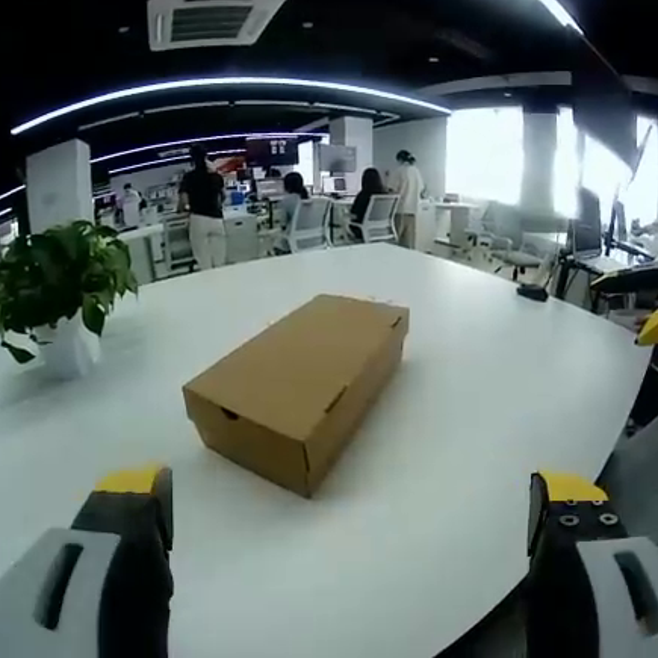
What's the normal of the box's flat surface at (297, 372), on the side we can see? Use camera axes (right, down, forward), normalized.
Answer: [-0.04, -0.89, -0.45]
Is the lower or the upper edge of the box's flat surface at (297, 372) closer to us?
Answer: Lower
